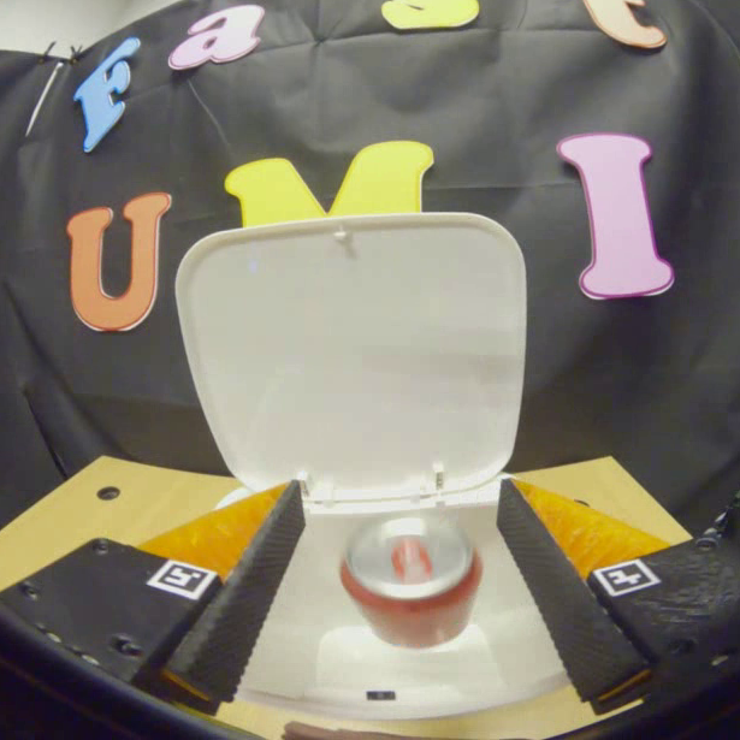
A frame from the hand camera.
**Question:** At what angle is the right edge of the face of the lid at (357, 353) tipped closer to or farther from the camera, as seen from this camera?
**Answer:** 2 degrees closer to the camera

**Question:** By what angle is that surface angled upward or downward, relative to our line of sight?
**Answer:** 17 degrees downward

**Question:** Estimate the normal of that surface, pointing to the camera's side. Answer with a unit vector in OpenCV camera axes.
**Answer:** (-0.01, 0.34, -0.94)

